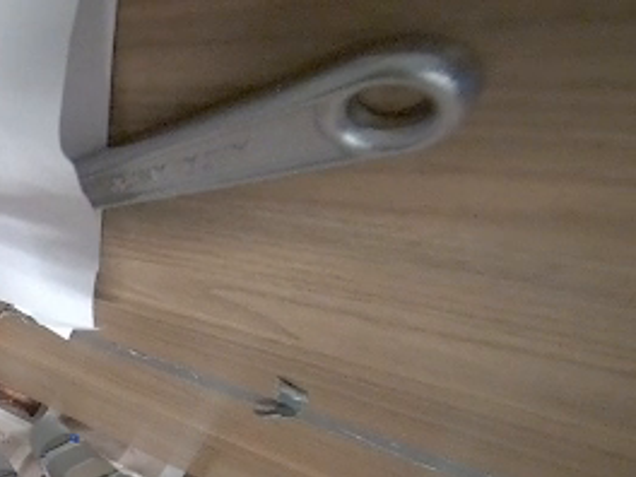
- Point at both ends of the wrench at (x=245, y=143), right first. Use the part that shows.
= (x=480, y=73) and (x=80, y=192)
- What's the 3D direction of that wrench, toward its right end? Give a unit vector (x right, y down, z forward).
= x=0.82, y=0.00, z=-0.57
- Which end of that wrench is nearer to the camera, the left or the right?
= right
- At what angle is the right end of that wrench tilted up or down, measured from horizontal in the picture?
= 17 deg up
